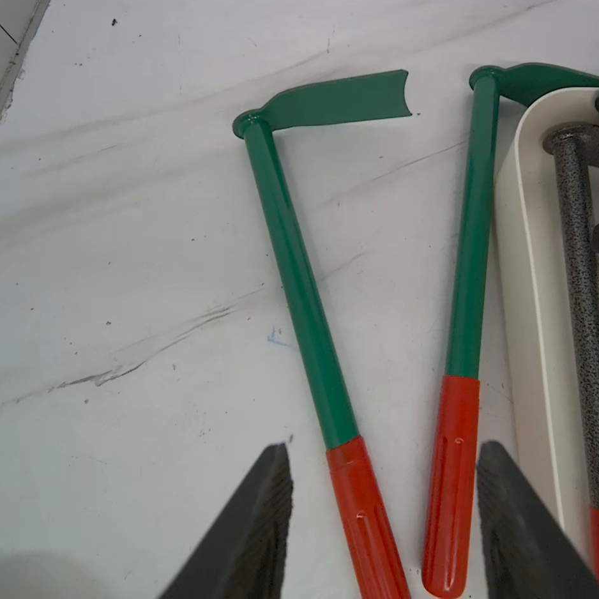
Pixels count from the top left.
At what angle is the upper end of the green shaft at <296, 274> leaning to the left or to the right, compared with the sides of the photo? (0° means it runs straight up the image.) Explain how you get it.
Ends: upper <252, 114>; lower <343, 444>
Result: 15 degrees left
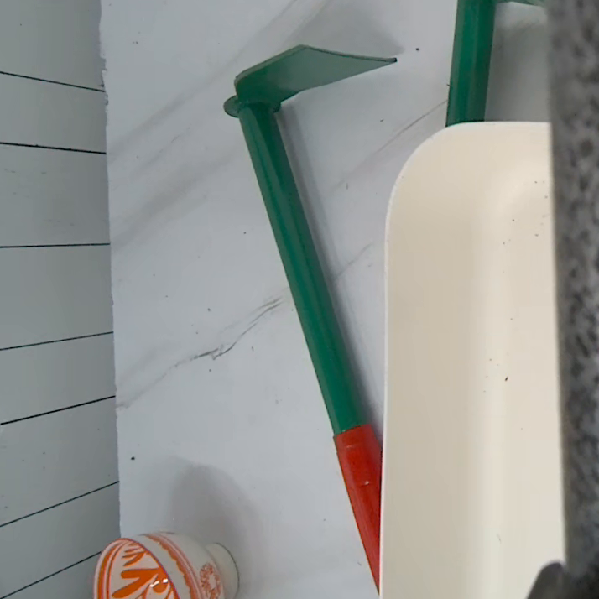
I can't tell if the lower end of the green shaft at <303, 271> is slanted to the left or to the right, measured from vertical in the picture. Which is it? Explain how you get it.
Ends: lower <351, 429>; upper <252, 101>
Result: right
